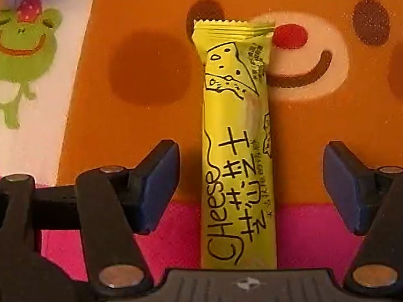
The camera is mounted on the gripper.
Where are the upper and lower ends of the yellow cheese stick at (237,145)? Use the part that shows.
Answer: (235,20) and (238,269)
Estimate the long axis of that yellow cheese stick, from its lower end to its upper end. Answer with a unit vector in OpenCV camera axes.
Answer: (0.01, -0.98, 0.19)
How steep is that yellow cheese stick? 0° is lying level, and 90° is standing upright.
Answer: 3 deg
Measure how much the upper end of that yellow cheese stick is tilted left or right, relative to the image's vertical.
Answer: Left by 1 deg
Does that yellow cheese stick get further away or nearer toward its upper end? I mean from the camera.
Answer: Further away
